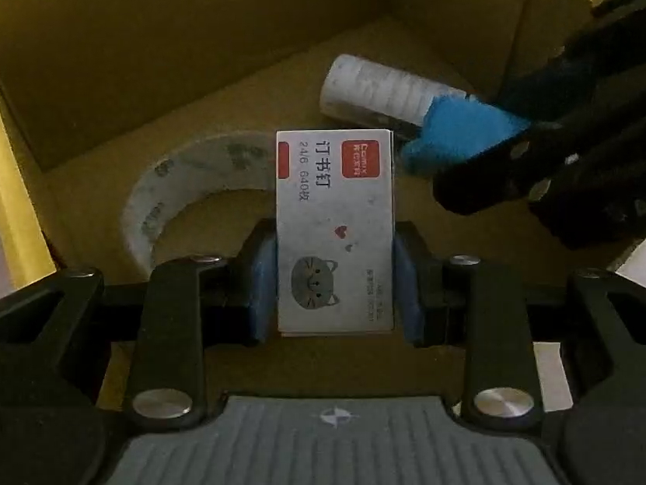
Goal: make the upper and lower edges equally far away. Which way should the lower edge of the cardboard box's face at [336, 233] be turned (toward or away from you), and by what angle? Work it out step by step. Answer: Normal (right, down, forward): [-0.01, -0.01, -1.00]
Result: turn it away from me by 2°
